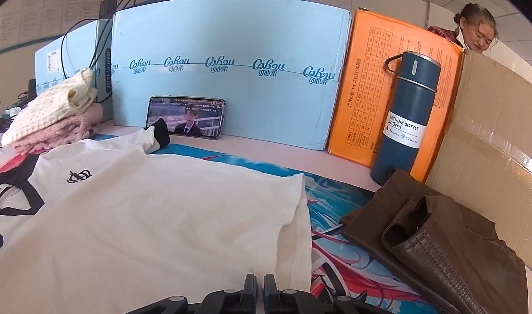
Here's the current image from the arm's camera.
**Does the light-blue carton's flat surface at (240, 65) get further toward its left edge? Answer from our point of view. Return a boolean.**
True

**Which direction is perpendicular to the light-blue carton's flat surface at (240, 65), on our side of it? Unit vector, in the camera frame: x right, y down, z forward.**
[-0.14, 0.35, -0.93]

